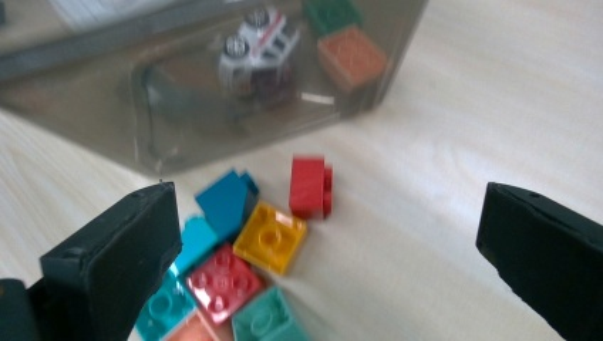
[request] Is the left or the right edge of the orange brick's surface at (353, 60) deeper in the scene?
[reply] the right edge
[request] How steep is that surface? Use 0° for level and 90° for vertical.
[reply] 85 degrees
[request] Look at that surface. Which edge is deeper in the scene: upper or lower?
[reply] the lower edge
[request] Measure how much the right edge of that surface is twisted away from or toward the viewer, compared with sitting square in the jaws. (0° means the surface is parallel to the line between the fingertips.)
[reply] 21 degrees away from the viewer
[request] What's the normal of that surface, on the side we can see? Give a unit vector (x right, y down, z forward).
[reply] (0.35, 0.88, -0.31)
